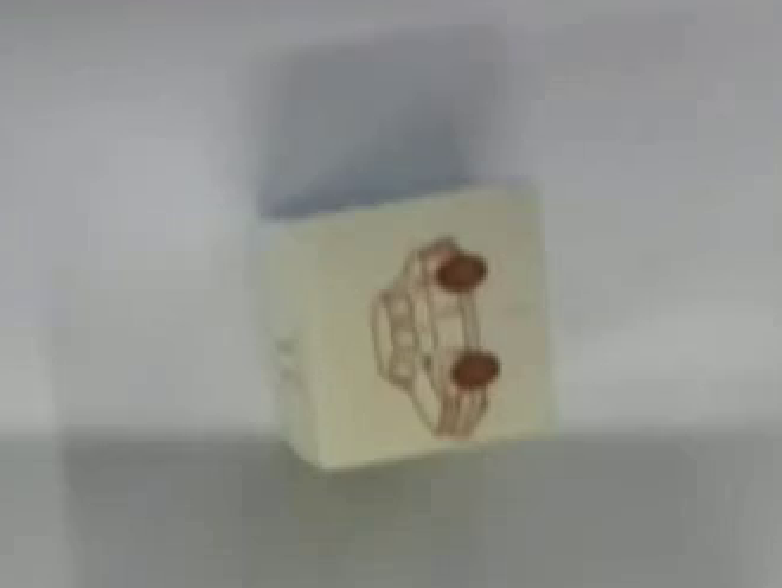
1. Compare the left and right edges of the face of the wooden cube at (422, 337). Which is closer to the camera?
Left
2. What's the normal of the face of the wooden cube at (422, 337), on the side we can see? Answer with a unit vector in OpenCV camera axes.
[0.22, -0.04, -0.98]
